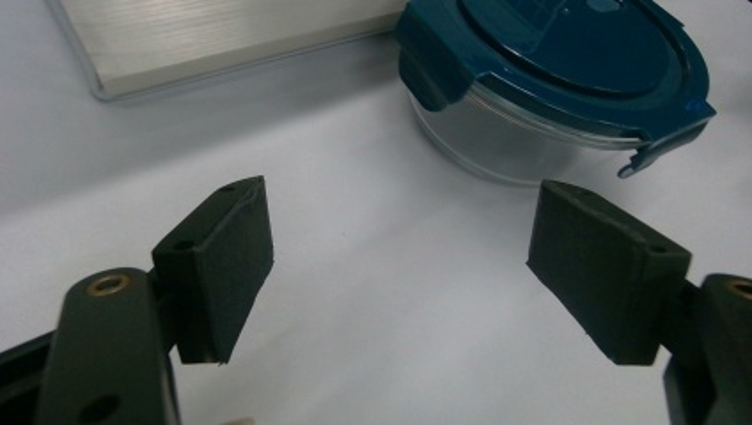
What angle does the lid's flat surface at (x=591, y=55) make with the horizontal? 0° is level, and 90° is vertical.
5°

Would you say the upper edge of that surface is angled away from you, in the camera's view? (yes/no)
yes

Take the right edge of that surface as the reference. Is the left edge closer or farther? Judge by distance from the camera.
closer

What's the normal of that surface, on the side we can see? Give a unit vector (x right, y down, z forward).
x=0.21, y=-0.44, z=-0.87

